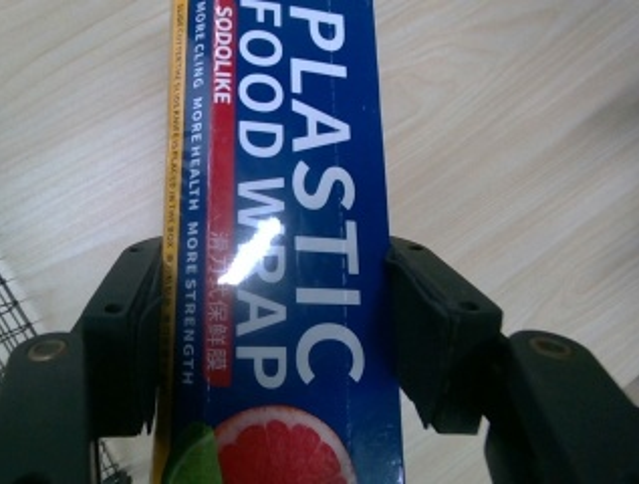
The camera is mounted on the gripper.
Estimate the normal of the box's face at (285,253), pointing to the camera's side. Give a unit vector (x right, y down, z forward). [0.36, -0.26, -0.89]
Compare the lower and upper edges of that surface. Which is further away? Upper
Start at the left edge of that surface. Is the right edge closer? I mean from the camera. Nope
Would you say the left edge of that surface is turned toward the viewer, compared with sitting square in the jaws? Yep
